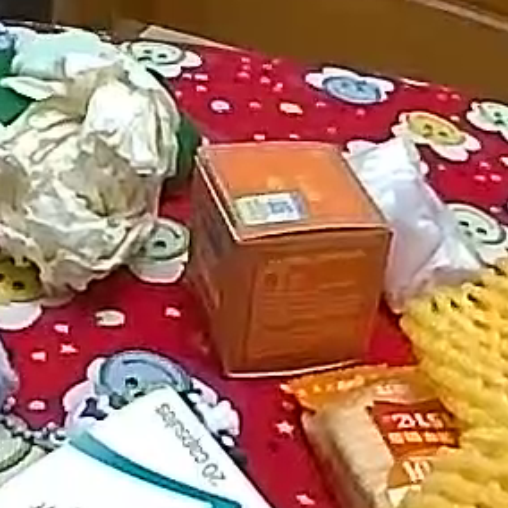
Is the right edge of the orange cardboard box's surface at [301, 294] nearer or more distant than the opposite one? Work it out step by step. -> Normal (right, down, forward): [0.27, 0.57, -0.78]
Result: More distant
